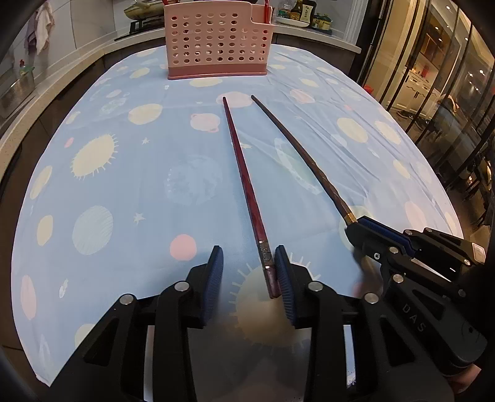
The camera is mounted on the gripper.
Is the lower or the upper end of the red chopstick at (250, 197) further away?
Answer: Upper
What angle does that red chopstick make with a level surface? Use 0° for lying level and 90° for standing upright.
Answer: 0°
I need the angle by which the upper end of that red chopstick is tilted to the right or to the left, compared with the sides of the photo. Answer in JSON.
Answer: {"direction": "left", "degrees": 15}
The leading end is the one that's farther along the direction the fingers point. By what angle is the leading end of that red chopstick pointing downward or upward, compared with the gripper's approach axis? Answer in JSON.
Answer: {"direction": "up", "degrees": 44}
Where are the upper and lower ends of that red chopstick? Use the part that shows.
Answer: (223, 97) and (276, 297)
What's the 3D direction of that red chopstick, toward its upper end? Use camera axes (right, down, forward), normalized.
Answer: [-0.21, -0.84, 0.49]
